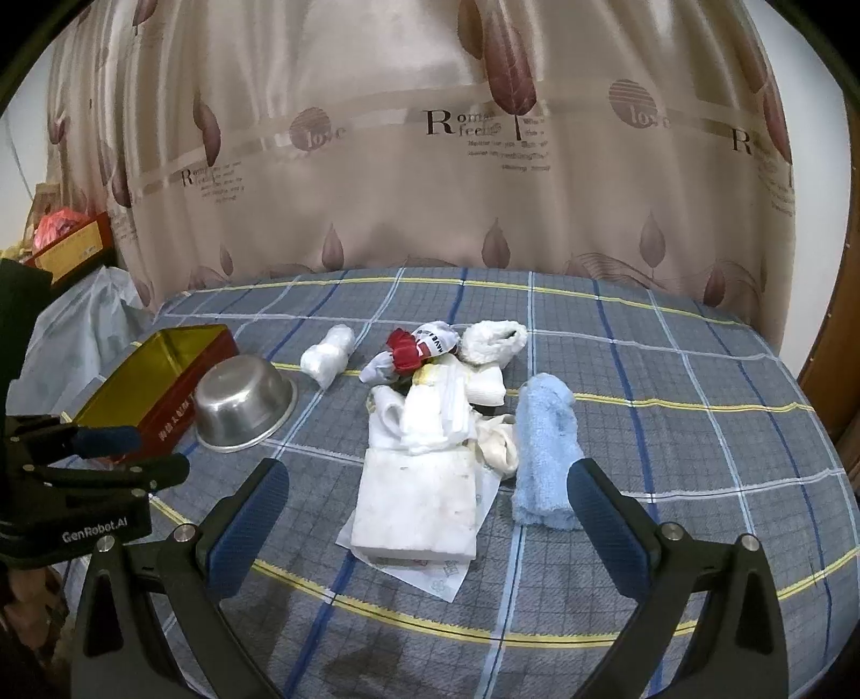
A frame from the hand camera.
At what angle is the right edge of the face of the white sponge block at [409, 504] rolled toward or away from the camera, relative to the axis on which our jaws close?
toward by 8°
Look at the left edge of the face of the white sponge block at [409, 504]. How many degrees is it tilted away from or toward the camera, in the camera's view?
away by 11°
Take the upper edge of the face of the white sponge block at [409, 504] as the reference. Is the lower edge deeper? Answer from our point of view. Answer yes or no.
no
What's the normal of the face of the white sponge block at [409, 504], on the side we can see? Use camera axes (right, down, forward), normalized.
x=-0.13, y=-0.73, z=-0.67
